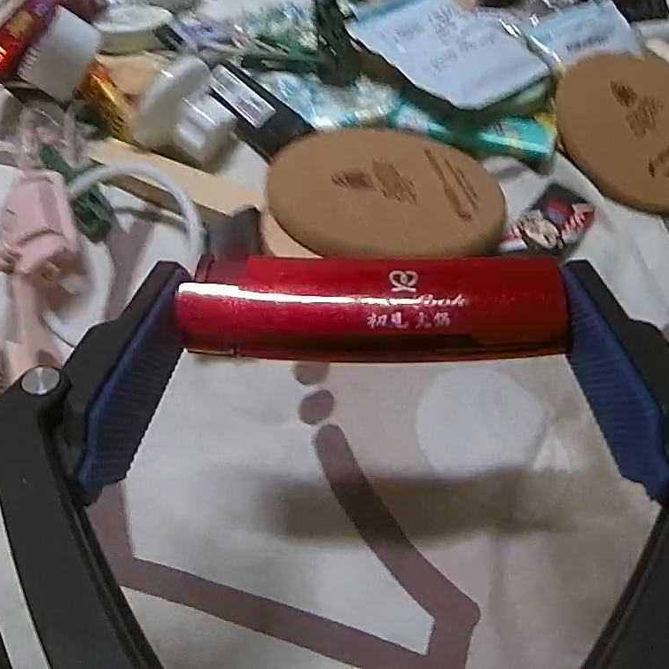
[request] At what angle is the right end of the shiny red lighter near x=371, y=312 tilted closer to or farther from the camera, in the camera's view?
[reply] 0 deg
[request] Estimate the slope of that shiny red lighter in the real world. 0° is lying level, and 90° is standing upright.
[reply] 1 deg
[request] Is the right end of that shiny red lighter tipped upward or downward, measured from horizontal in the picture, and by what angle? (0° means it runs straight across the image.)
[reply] 0 deg
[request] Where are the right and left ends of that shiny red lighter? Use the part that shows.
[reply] x=566, y=305 and x=175, y=302
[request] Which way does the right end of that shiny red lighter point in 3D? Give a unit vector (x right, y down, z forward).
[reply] [1.00, 0.02, -0.07]
